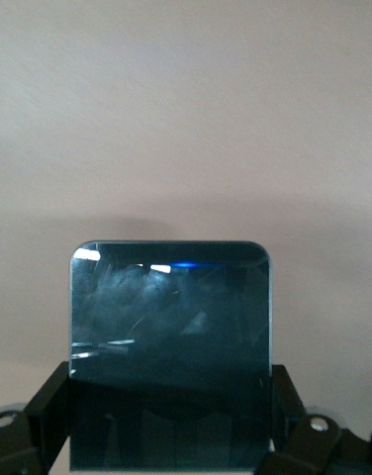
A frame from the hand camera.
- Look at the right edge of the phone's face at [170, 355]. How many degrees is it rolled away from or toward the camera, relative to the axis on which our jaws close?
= 0°
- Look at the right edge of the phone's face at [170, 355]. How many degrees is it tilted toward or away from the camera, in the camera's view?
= 4° toward
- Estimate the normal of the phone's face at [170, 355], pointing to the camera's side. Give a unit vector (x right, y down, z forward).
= [-0.03, -0.04, -1.00]
